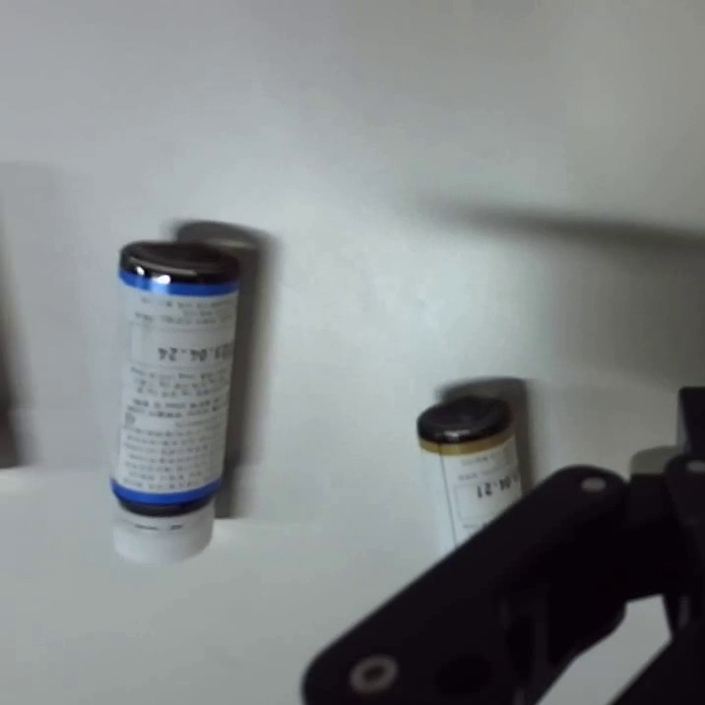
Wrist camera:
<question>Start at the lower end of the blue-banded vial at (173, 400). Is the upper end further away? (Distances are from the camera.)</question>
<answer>No.</answer>
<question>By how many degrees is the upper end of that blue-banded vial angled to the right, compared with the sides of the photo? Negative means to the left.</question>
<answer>4</answer>
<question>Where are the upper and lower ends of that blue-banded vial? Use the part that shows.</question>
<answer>(184, 242) and (162, 563)</answer>
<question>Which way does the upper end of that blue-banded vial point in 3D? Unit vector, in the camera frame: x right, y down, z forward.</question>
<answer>x=0.12, y=-0.93, z=-0.34</answer>
